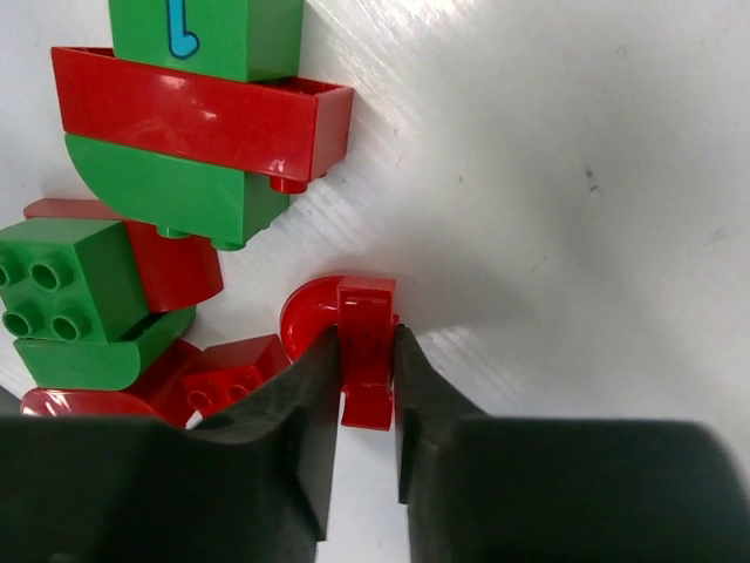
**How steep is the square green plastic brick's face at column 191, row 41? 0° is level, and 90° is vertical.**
1 degree.

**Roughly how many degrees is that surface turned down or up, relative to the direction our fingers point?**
24 degrees up.

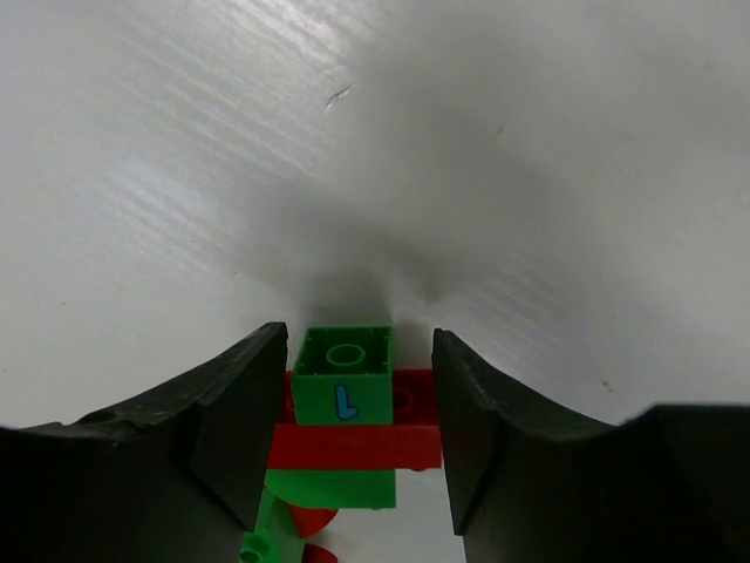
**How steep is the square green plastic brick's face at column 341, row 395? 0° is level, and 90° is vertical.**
1 degree.

